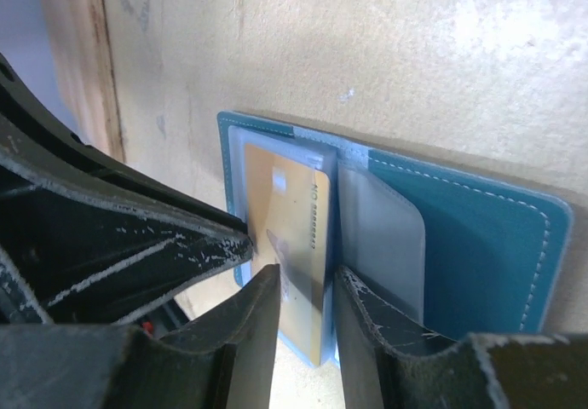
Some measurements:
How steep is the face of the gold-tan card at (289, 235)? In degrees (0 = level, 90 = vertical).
2°

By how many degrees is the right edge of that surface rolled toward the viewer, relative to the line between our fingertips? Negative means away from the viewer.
48

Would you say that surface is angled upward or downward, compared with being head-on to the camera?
downward

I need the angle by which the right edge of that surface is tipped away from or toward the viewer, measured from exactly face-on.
53° toward the viewer

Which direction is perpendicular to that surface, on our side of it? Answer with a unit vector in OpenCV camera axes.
x=-0.76, y=0.24, z=-0.60

